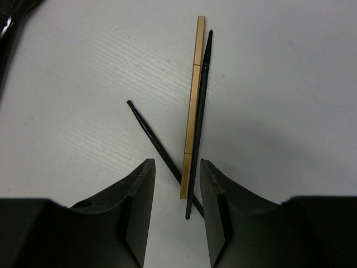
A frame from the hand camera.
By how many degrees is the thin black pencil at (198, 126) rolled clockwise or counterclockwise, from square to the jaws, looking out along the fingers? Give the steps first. Ends: upper (209, 30); lower (187, 219)
Axis, lower to upper (right, down, forward): [0.11, -0.99, -0.10]
Fingers: [0.00, -0.76, 0.65]
Result: 9° clockwise.
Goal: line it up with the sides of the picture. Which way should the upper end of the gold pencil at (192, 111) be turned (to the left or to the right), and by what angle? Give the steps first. Ends: upper (202, 16); lower (183, 198)
Result: Turn it 6° to the left.
